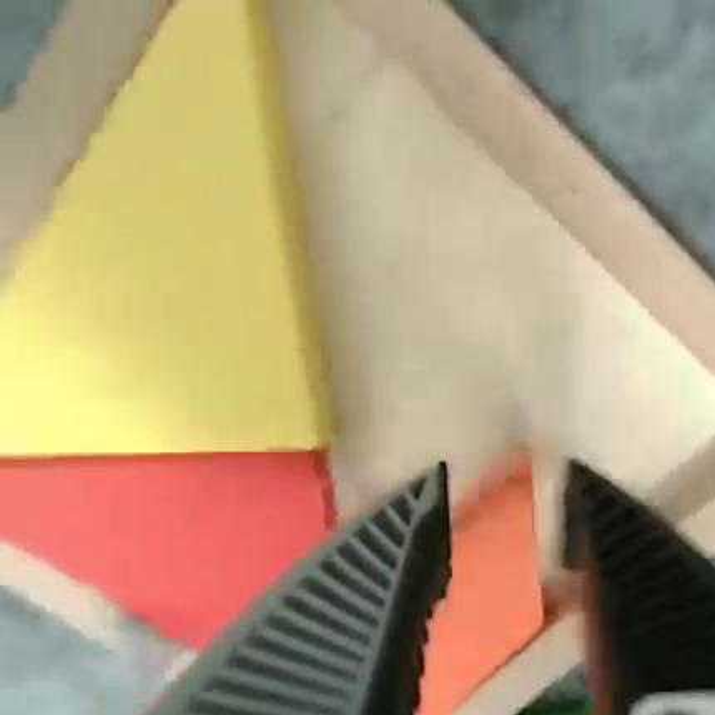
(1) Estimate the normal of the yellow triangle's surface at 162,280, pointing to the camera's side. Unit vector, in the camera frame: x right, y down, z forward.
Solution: [-0.22, 0.38, -0.90]
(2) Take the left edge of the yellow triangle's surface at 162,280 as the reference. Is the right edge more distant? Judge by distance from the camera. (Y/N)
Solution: N
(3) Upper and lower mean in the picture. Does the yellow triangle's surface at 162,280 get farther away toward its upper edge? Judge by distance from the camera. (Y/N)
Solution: N
